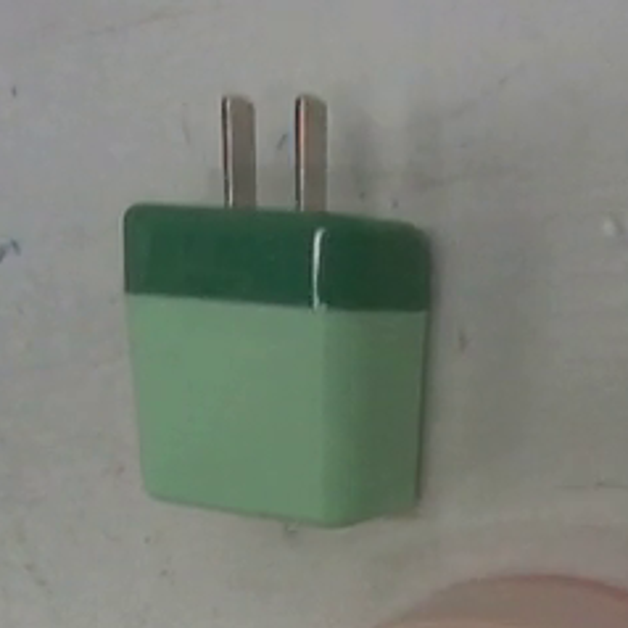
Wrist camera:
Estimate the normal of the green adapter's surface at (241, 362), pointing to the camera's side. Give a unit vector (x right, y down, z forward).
x=-0.56, y=0.02, z=-0.83
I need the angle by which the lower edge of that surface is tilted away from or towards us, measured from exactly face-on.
Away by 5°.
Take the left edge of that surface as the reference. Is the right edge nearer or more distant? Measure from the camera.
Nearer.
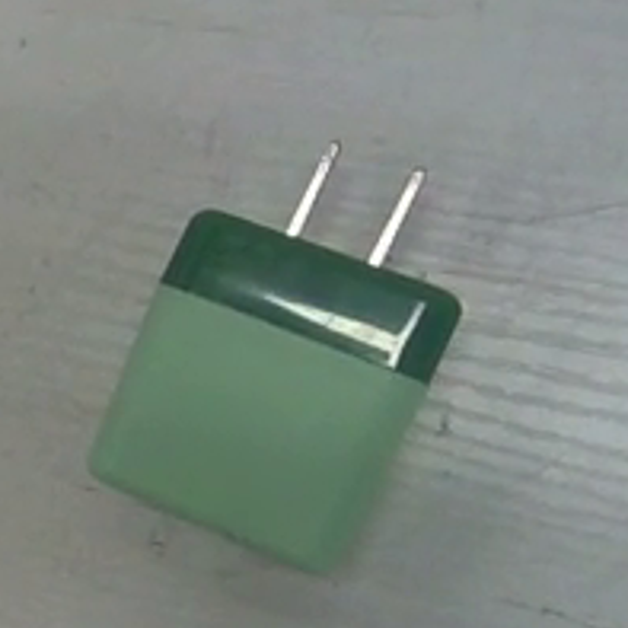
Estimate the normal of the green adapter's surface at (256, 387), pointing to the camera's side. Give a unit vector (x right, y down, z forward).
x=-0.09, y=-0.10, z=-0.99
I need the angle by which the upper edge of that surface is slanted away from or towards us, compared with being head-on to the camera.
Away by 3°.
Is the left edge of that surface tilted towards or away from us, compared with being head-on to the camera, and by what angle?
Away by 7°.
